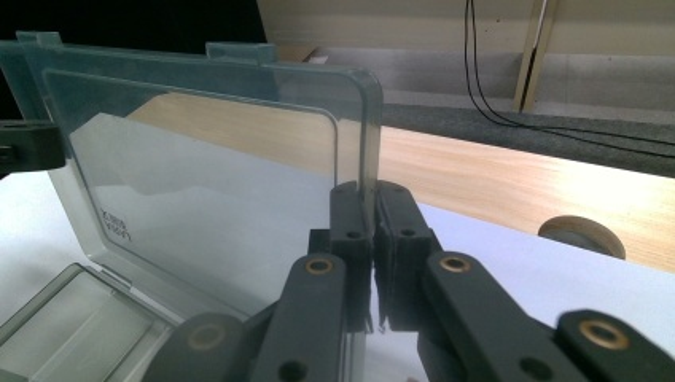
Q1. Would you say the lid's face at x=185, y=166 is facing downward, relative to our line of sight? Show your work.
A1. Normal (right, down, forward): (-0.45, 0.41, -0.80)
Result: yep

